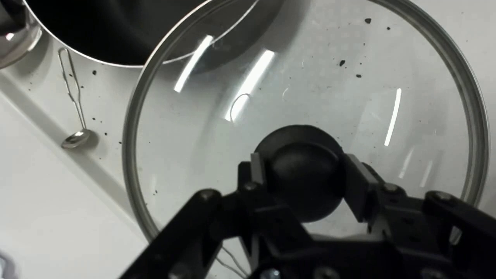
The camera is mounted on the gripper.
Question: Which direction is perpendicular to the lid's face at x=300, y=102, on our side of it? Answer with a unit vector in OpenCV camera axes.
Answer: x=-0.19, y=0.10, z=-0.98

